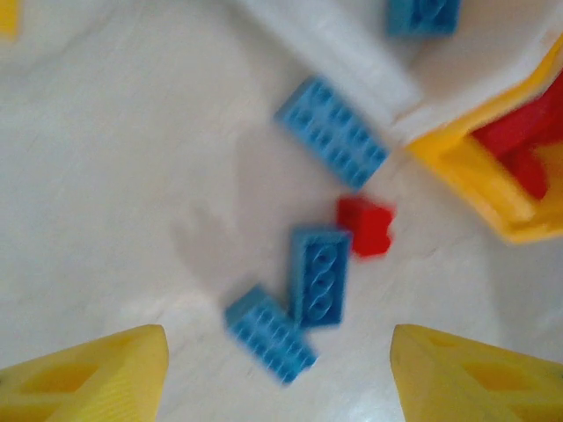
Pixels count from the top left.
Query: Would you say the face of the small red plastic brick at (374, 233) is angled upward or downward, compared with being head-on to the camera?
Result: down
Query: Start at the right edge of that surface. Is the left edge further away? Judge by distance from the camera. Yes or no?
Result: no
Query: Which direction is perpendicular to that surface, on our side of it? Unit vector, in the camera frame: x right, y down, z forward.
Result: [0.34, 0.24, -0.91]
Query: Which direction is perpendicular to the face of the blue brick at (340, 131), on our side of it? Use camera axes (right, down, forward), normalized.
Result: [0.26, 0.31, -0.92]
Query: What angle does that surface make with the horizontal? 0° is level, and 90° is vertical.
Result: 2 deg
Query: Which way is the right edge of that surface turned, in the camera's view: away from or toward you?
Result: away
